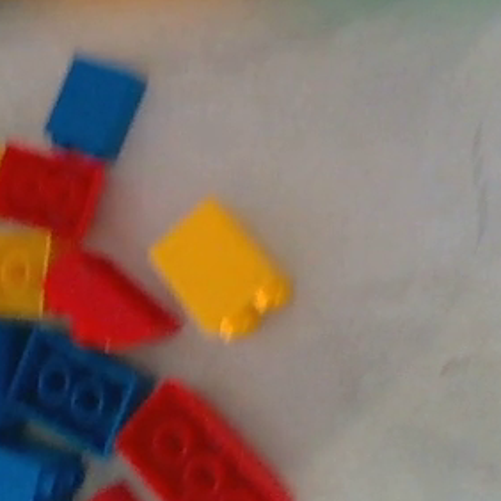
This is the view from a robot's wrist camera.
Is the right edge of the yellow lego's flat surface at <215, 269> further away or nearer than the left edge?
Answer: Nearer
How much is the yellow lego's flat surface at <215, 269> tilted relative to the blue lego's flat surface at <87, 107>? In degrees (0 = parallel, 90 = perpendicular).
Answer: 1°
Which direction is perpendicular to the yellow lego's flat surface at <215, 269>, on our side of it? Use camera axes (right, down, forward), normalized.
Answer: [-0.25, -0.11, -0.96]
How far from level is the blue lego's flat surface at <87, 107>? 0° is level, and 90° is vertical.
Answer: 2°
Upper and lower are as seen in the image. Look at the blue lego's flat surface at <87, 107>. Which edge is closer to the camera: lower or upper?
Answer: Lower
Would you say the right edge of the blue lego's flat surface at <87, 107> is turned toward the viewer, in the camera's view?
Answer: Yep
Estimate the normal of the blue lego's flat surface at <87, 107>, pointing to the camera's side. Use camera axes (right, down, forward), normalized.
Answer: [-0.24, -0.11, -0.97]
